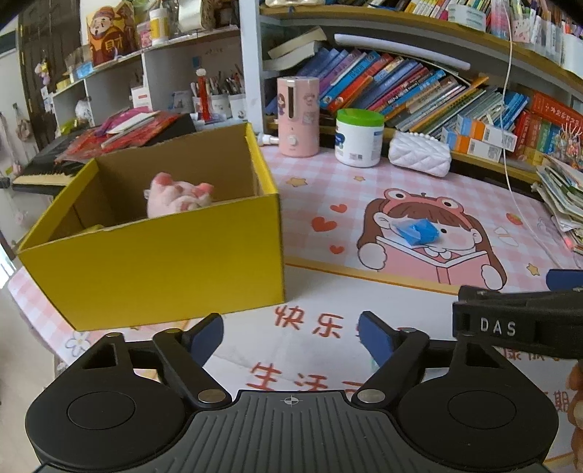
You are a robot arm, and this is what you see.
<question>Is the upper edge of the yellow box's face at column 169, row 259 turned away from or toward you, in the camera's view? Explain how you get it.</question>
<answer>Normal (right, down, forward): x=0.23, y=0.61, z=-0.76
Result: toward me</answer>
